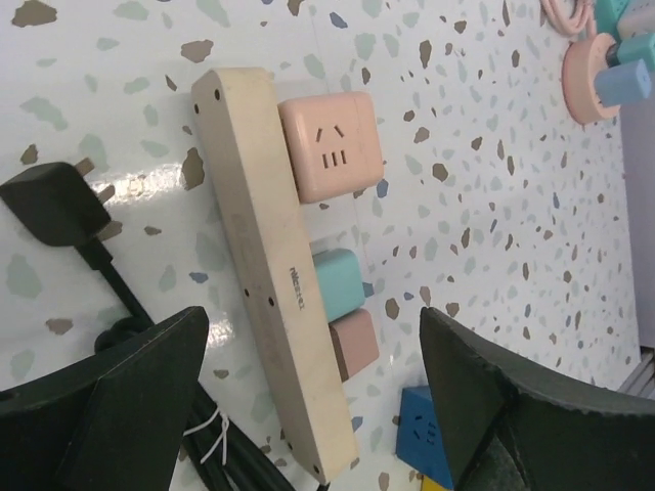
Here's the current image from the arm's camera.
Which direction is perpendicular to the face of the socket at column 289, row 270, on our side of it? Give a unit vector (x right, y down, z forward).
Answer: [0.56, 0.05, -0.83]
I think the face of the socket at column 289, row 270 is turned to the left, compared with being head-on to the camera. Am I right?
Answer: Nope.
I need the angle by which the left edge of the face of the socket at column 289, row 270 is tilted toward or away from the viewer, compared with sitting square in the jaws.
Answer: Toward the viewer by 34°.
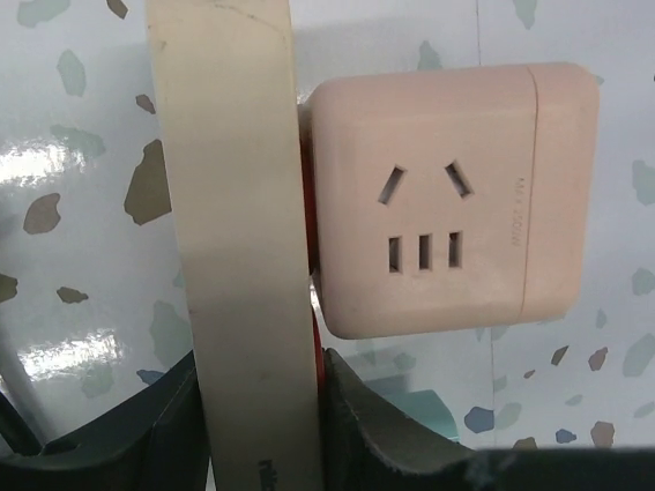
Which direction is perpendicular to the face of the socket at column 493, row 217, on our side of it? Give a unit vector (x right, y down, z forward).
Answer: [0.10, 0.21, -0.97]
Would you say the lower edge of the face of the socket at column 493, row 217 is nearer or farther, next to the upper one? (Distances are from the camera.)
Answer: Farther.
